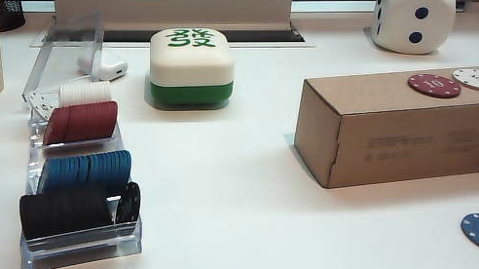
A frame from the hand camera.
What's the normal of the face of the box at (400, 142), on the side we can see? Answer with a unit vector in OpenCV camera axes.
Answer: x=0.28, y=0.49, z=-0.82
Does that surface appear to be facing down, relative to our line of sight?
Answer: yes
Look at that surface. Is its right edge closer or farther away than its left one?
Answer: farther away
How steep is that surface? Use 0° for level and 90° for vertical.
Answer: 87 degrees
